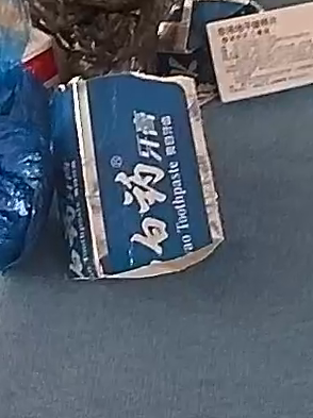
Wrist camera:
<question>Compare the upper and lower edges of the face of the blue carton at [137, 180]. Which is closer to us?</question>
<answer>Lower.</answer>
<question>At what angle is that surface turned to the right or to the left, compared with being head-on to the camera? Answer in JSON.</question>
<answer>{"direction": "none", "degrees": 0}</answer>
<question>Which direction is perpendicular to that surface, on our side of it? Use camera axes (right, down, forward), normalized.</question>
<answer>[0.03, -0.15, -0.99]</answer>
